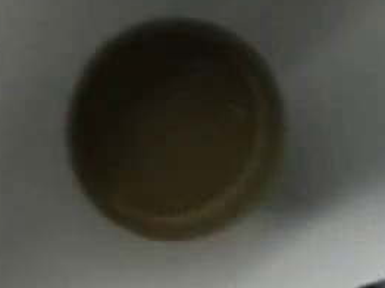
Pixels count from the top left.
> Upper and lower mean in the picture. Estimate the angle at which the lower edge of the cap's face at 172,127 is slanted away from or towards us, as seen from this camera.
8 degrees away
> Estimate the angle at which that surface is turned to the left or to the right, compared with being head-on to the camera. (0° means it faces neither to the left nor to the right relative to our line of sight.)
11 degrees right
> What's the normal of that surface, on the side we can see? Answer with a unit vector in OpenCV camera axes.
(0.20, 0.15, -0.97)
